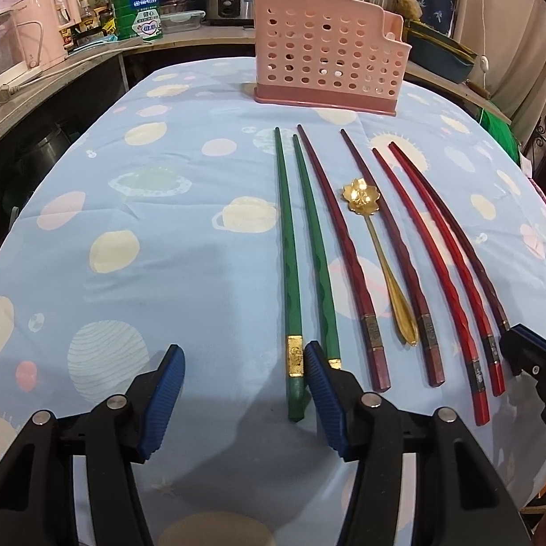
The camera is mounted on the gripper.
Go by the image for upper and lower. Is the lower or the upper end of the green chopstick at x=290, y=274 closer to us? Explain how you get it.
Ends: upper x=276, y=127; lower x=294, y=421
Axis, lower to upper (right, down, forward): [-0.02, -0.84, 0.53]
Result: lower
